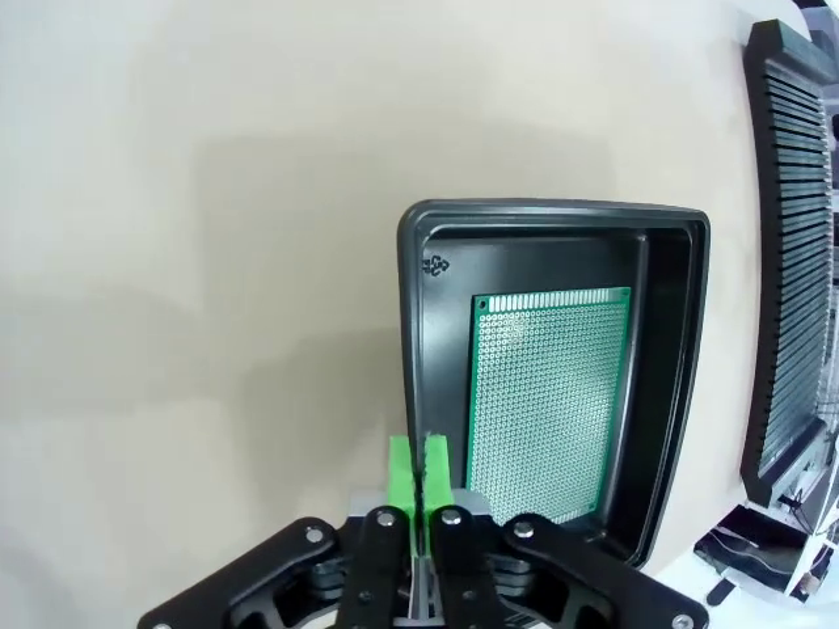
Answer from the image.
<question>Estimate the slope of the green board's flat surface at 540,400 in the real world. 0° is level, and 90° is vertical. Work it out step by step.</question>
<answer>Normal (right, down, forward): [0.32, 0.22, -0.92]
Up: [0.41, 0.17, -0.89]
Result: 6°</answer>
